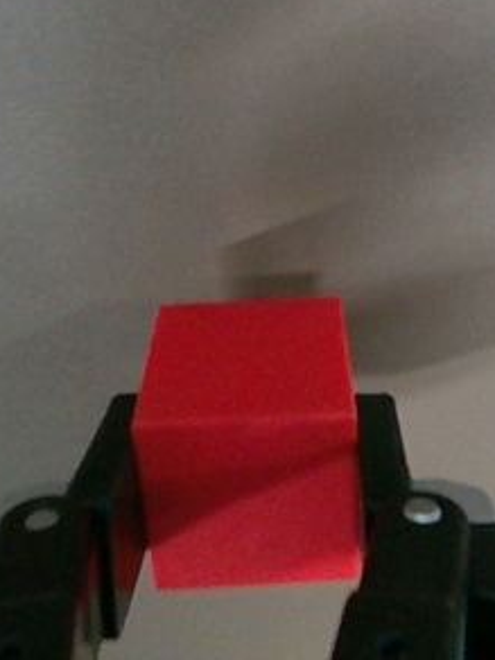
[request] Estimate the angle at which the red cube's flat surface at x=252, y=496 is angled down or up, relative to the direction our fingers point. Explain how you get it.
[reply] Normal (right, down, forward): x=-0.05, y=0.46, z=-0.89
Fingers: x=0.06, y=-0.34, z=0.94
Result: Down by 7°.
